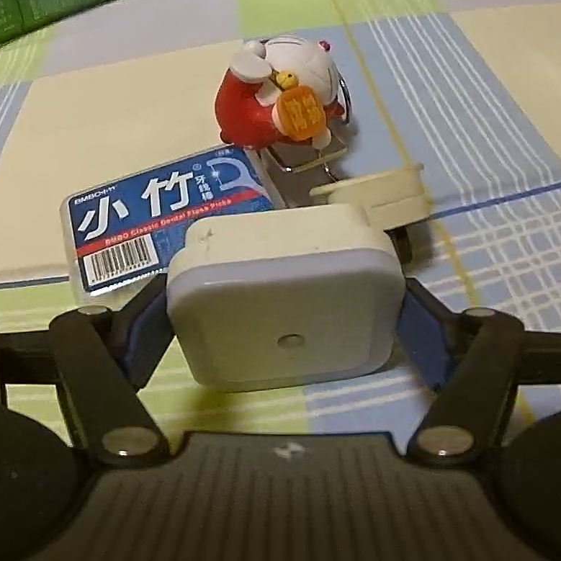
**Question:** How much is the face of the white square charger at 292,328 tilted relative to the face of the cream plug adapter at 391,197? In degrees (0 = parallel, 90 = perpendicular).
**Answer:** 61 degrees

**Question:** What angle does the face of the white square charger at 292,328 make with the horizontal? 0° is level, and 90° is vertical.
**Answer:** 85 degrees

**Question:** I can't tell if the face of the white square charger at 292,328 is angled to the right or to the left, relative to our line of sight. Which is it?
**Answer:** right

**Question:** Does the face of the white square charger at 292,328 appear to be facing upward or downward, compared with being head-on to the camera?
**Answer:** down

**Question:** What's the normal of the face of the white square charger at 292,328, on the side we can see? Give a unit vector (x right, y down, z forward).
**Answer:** (0.08, 0.76, -0.64)

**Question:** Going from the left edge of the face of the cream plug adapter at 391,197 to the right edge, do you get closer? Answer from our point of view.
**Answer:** no

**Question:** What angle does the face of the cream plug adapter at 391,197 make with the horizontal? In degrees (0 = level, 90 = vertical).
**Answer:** 29 degrees

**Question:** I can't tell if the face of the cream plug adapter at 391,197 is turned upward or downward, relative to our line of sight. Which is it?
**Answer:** up

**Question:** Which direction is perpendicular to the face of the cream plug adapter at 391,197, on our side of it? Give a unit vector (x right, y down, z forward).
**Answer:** (0.24, -0.20, -0.95)

